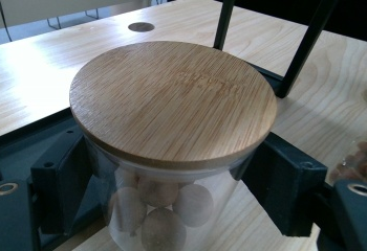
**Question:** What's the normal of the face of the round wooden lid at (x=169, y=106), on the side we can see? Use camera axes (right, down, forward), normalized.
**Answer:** x=0.13, y=-0.72, z=-0.68

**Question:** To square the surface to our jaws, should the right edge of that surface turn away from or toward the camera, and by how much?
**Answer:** Turn it 1 degree toward the camera.

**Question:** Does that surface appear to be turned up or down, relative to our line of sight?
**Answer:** Up.

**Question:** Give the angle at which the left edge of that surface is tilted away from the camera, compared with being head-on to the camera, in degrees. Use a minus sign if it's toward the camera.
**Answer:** -8

